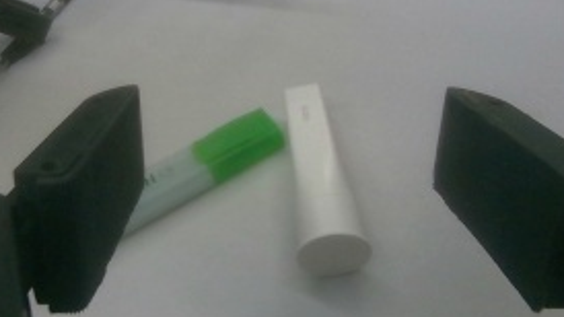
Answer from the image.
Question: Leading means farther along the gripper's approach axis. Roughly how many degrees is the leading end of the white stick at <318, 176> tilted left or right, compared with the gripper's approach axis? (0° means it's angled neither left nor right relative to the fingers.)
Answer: 3 degrees left

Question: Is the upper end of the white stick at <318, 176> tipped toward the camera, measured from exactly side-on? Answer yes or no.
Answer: No

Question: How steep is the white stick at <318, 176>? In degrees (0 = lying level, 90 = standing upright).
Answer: 2 degrees

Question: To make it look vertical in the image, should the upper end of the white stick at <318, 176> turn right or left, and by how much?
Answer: Turn it 13 degrees right

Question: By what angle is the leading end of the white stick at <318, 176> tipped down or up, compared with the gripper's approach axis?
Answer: 19 degrees up

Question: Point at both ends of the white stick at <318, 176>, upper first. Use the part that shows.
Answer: <298, 86> and <340, 274>

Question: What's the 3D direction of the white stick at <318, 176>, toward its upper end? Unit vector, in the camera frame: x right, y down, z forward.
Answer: (-0.10, -0.72, 0.68)

